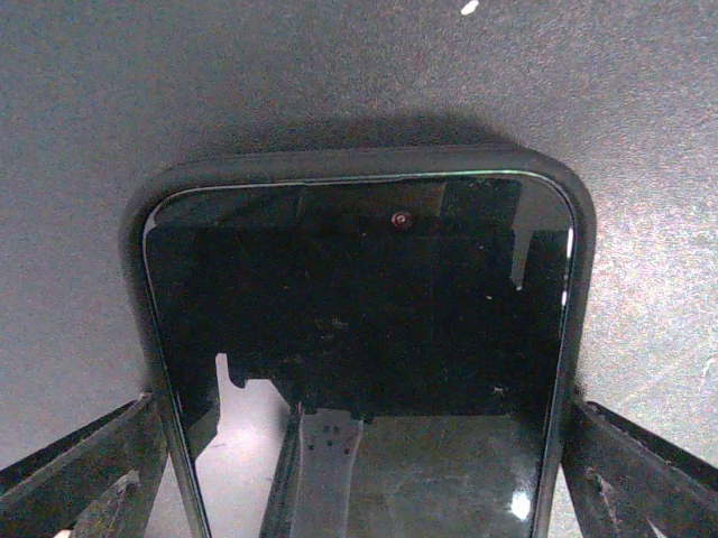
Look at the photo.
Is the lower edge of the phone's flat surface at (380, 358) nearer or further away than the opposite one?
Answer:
further away
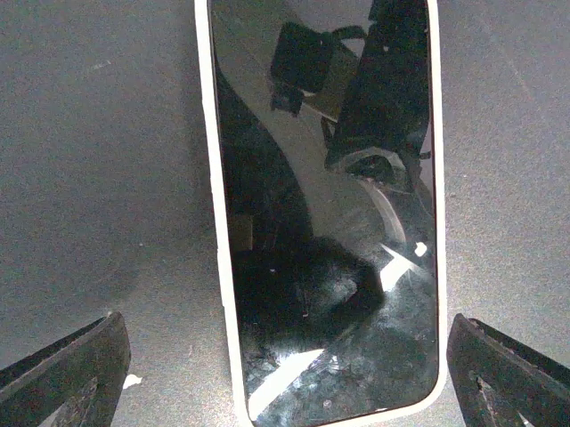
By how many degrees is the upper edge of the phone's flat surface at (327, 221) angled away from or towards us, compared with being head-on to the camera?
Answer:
towards by 6°
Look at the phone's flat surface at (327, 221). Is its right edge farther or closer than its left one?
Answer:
farther
